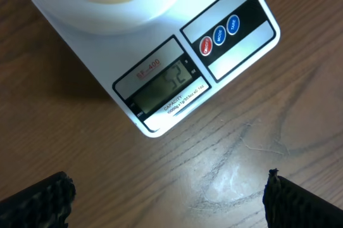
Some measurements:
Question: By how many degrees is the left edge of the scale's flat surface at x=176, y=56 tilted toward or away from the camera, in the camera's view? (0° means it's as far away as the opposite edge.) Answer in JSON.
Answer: {"direction": "toward", "degrees": 8}

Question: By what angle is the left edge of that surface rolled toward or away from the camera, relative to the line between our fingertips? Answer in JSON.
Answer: {"direction": "toward", "degrees": 6}

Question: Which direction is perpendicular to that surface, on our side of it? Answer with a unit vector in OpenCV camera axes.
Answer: [0.11, 0.21, -0.97]

